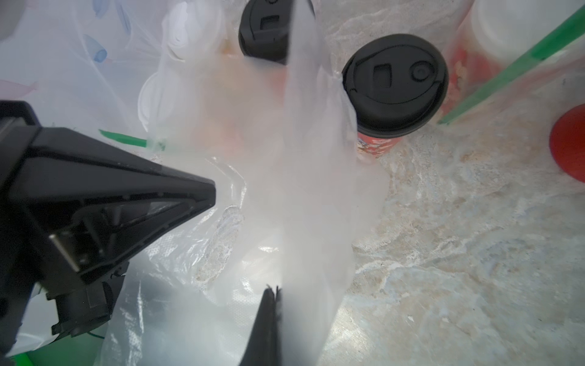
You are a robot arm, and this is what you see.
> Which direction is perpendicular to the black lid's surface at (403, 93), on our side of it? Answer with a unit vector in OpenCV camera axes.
[-0.22, -0.14, -0.96]
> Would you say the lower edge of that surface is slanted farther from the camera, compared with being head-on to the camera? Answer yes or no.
No.
